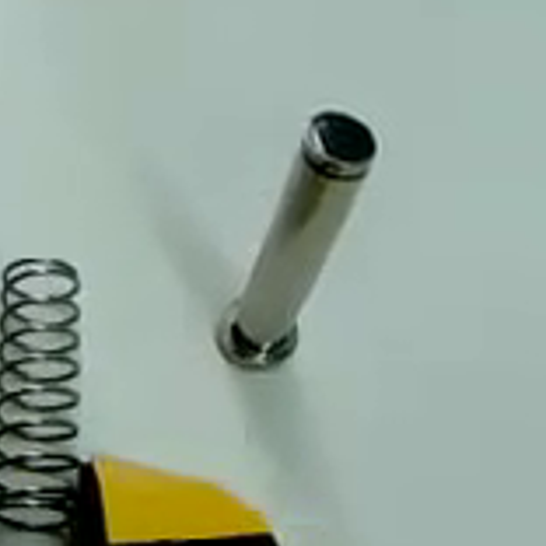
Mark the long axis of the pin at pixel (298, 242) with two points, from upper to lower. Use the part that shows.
(352, 115) and (239, 367)
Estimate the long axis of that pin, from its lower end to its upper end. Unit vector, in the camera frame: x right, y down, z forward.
(0.24, -0.56, -0.79)
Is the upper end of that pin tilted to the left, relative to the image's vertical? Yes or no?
No
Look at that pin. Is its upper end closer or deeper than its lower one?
Closer
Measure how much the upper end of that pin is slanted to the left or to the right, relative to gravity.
Right by 1 degree
